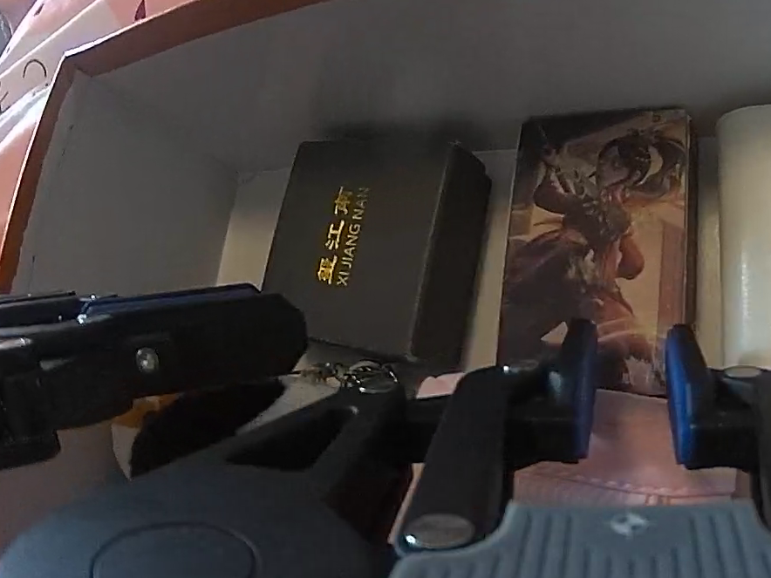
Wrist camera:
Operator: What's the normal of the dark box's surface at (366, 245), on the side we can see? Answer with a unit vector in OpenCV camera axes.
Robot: [-0.56, -0.25, -0.79]
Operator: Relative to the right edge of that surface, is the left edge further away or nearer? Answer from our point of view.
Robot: Further away.
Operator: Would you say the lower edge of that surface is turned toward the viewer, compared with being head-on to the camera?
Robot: Yep.
